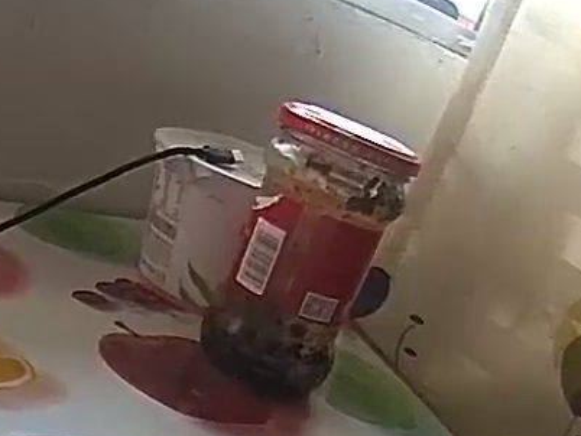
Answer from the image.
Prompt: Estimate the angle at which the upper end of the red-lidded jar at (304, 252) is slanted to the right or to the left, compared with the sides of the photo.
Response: 21° right

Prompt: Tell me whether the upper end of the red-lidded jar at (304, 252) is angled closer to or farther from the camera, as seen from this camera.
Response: closer

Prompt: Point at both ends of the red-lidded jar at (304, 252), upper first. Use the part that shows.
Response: (354, 120) and (253, 386)

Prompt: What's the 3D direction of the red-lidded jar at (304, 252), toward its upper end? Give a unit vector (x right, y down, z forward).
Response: (0.34, -0.92, -0.21)

